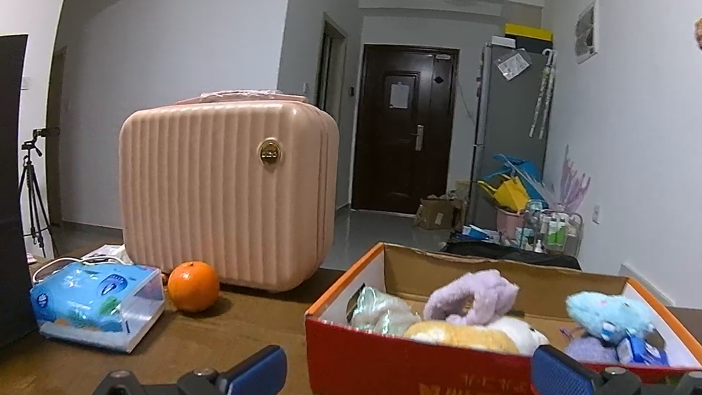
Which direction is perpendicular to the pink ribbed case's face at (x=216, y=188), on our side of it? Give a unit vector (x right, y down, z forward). (-0.21, 0.13, -0.97)
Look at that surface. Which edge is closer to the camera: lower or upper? upper
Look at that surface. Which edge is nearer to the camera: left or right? right
